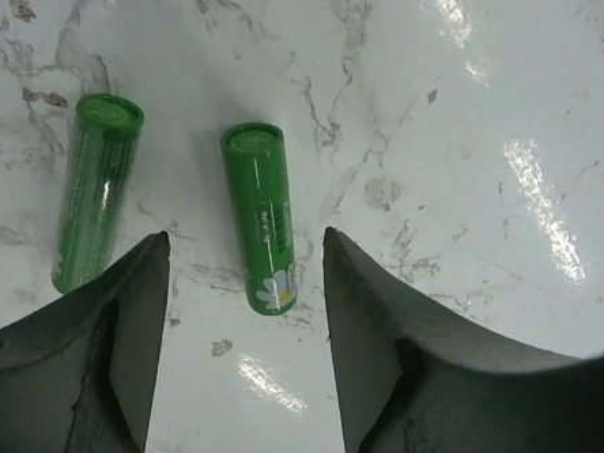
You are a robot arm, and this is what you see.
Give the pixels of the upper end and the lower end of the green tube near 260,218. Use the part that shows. 248,123 and 274,315
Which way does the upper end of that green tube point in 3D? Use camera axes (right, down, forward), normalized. [-0.07, -0.80, -0.60]
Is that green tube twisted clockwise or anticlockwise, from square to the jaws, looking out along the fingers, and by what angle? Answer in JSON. {"direction": "anticlockwise", "degrees": 7}
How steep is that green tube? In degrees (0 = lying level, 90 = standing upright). 1°
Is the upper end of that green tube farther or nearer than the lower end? nearer
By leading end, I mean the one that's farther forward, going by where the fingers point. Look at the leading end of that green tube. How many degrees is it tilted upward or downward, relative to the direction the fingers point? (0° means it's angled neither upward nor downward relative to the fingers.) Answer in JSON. {"direction": "up", "degrees": 71}
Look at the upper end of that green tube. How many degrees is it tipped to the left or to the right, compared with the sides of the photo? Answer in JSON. {"direction": "left", "degrees": 8}
